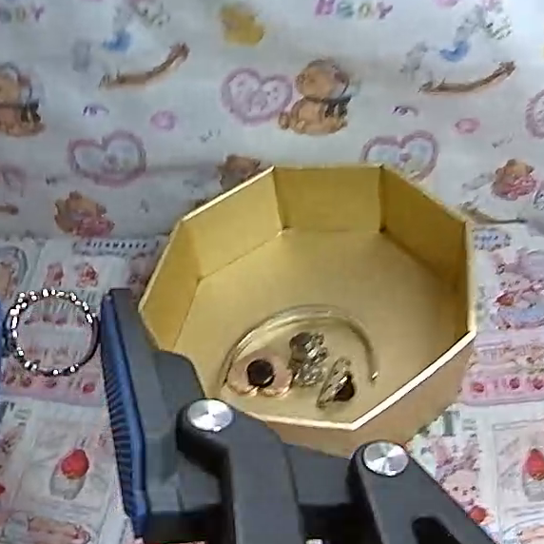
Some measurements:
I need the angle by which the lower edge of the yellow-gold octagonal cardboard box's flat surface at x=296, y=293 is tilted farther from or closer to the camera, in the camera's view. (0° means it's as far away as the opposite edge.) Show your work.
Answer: Normal (right, down, forward): x=-0.10, y=-0.66, z=-0.75
Result: closer to the camera by 39 degrees
